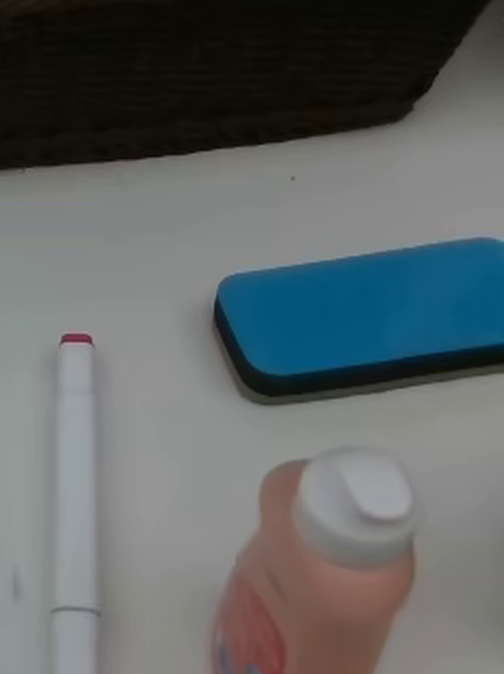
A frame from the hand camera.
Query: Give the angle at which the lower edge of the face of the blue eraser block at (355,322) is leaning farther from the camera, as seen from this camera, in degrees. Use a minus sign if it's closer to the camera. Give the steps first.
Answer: Normal (right, down, forward): [0.19, -0.66, -0.73]
Result: -43
